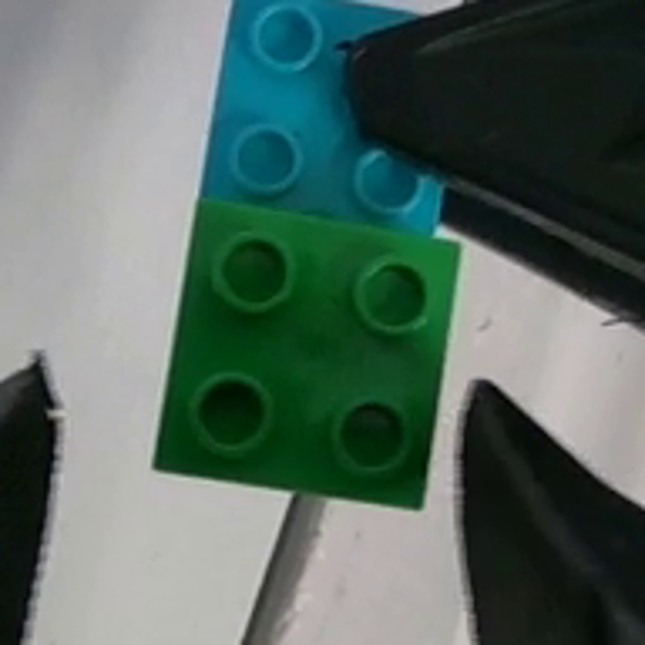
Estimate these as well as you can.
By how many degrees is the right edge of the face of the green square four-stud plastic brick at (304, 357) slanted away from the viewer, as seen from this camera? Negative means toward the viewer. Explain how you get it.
Normal (right, down, forward): (0.06, -0.05, -1.00)
Result: 2
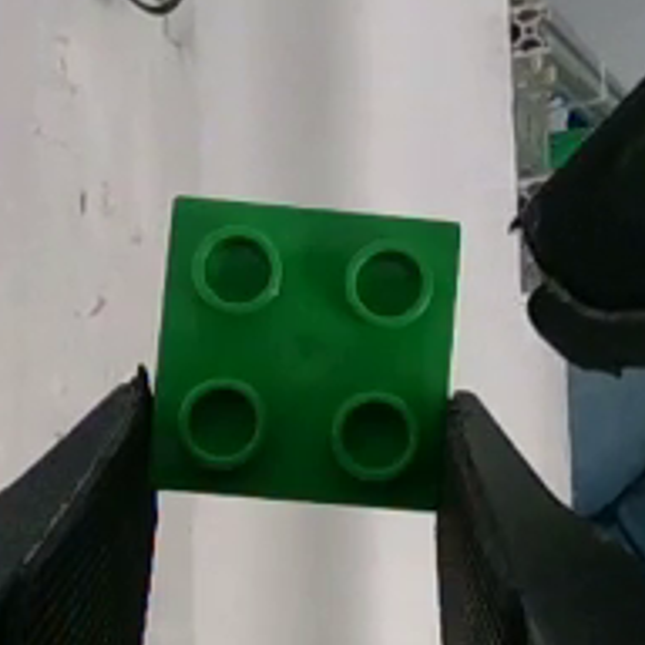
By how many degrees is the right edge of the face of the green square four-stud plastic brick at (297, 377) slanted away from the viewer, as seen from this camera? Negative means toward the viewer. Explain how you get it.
Normal (right, down, forward): (0.00, 0.10, -0.99)
Result: -1
